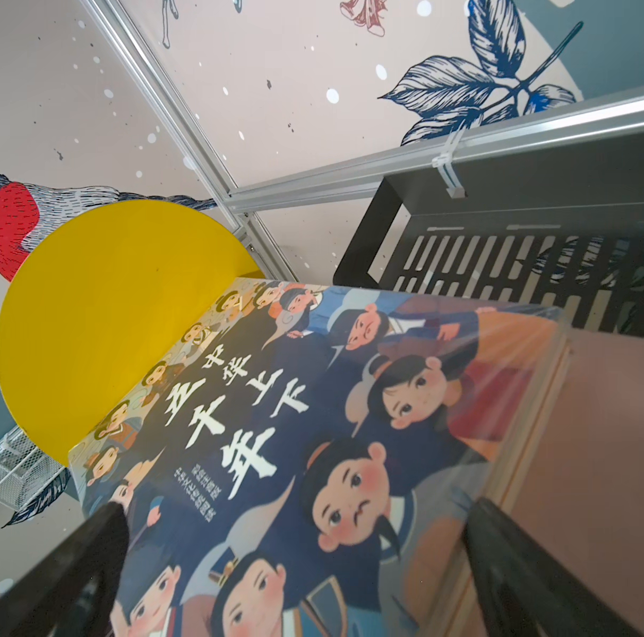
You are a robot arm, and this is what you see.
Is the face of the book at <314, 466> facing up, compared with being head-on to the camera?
yes
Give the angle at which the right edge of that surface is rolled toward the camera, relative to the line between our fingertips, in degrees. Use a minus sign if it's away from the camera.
31
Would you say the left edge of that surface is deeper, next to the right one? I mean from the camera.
yes
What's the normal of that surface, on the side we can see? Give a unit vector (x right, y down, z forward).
x=-0.47, y=-0.69, z=-0.55
